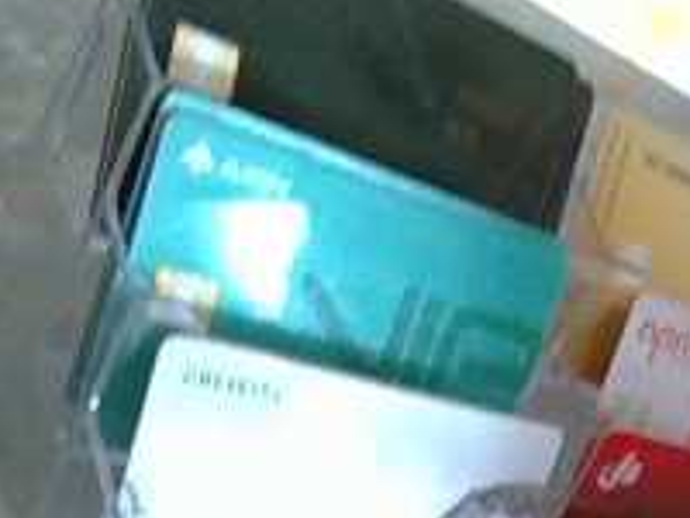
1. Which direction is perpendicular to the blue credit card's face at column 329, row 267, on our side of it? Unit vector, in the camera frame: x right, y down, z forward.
[0.47, 0.24, -0.85]
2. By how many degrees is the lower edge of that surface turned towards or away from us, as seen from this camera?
16° away from us
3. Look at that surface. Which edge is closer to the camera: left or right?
the left edge
